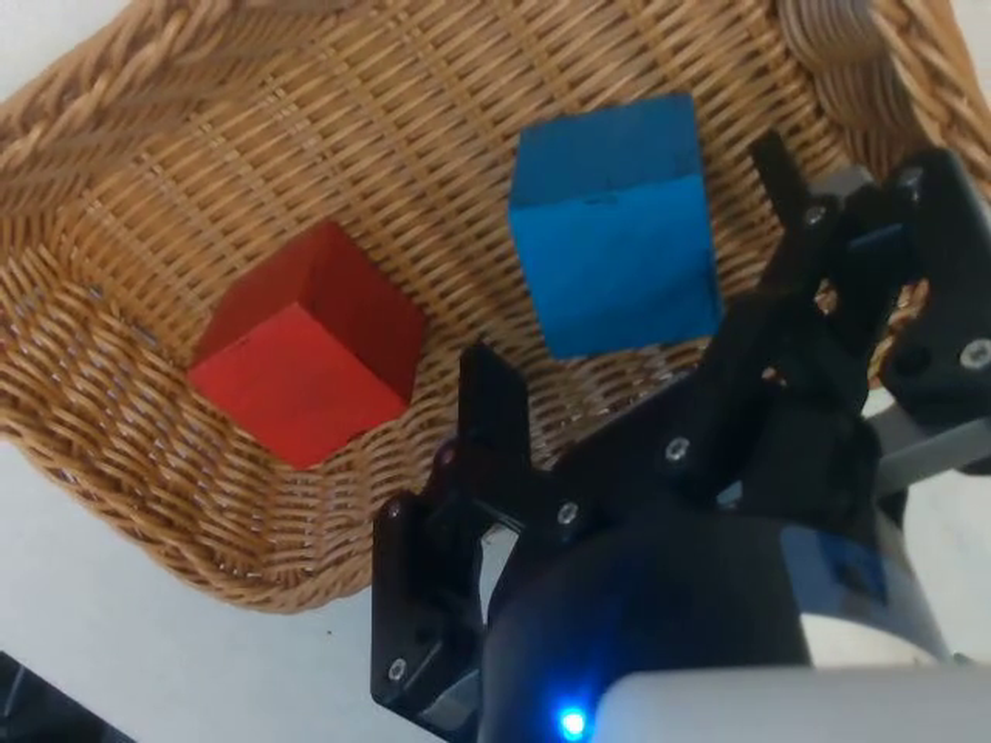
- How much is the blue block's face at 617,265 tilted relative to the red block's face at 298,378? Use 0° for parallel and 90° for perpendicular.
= 5 deg
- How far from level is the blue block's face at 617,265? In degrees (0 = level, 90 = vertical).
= 3 deg
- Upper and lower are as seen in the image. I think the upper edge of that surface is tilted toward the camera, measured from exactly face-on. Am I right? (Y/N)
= Y
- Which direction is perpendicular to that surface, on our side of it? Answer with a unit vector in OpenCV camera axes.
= [-0.15, 0.64, -0.76]
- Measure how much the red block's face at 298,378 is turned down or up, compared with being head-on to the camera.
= Down by 39 deg
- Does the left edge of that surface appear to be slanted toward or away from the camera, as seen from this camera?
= Away
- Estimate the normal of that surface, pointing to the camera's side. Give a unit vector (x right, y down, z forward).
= [-0.07, 0.61, -0.79]
